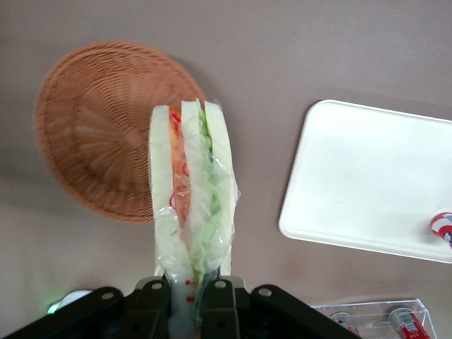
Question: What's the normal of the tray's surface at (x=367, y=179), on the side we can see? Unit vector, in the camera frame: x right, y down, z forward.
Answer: (-0.04, 0.34, -0.94)

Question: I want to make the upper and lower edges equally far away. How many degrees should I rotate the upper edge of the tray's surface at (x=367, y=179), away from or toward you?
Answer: turn it 24 deg away from me

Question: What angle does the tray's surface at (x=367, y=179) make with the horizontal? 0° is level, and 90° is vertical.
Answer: 1 deg

